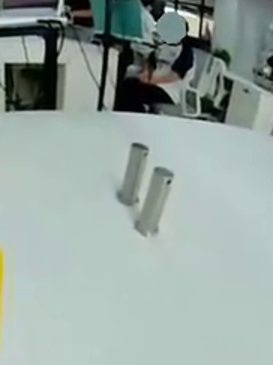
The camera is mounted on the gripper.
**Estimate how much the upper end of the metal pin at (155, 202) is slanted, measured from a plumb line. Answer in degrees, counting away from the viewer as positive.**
1

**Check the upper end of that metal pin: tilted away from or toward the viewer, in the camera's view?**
Toward.

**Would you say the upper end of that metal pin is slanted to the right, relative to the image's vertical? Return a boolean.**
True

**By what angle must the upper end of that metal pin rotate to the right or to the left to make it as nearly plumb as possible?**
Turn it 1° left.

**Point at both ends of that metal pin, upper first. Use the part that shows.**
(165, 168) and (143, 235)

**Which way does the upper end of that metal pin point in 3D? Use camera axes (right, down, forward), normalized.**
x=0.27, y=-0.86, z=-0.43

